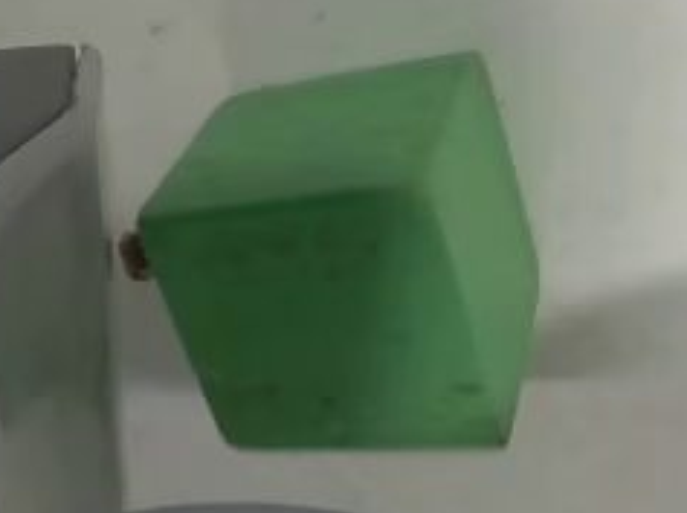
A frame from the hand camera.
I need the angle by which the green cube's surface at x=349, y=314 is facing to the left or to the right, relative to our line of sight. Left by 18°
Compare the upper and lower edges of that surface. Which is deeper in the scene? Lower
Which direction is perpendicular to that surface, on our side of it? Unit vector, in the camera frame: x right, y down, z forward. x=-0.25, y=0.53, z=-0.81
